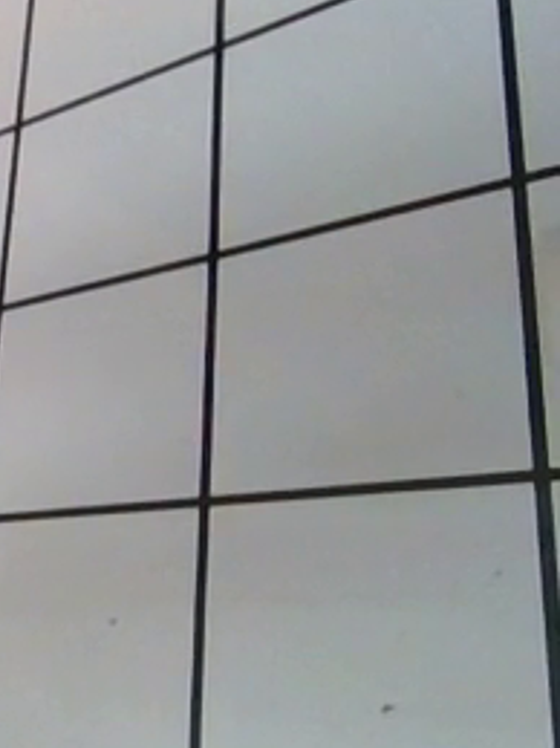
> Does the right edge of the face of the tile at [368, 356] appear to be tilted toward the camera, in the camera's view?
yes
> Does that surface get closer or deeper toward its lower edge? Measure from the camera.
closer
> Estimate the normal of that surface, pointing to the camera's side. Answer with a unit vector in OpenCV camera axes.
x=-0.43, y=-0.37, z=-0.82
